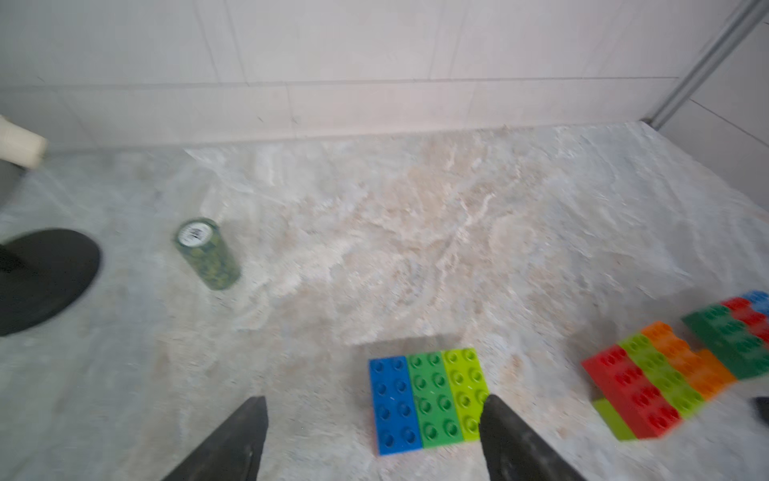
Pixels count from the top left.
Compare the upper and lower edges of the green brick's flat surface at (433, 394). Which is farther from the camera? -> upper
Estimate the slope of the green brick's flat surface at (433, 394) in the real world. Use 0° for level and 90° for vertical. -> 3°
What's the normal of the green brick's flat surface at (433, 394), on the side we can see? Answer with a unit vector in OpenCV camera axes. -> x=0.07, y=-0.65, z=-0.76
